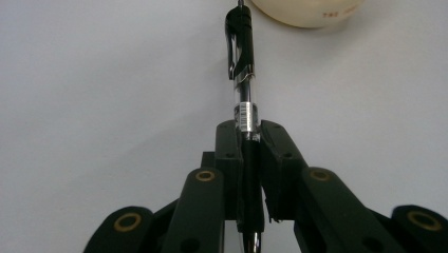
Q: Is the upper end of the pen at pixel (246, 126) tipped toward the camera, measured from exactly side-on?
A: No.
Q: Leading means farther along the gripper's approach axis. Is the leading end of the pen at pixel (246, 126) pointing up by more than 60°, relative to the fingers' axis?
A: No.
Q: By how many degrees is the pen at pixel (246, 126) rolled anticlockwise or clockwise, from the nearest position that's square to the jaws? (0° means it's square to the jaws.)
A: 3° anticlockwise.
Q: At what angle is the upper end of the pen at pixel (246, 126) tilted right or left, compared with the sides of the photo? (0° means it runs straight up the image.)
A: 4° left.
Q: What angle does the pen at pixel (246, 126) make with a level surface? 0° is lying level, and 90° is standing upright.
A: 1°.
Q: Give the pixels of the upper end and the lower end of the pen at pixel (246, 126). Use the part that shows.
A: (236, 0) and (255, 252)
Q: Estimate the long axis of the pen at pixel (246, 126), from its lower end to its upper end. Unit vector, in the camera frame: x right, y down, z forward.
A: (-0.03, -0.93, 0.38)
